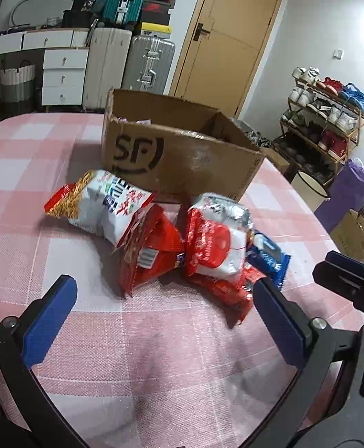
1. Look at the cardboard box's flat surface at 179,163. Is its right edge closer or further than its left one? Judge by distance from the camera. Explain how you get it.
Normal (right, down, forward): x=0.22, y=0.77, z=-0.61
Result: further
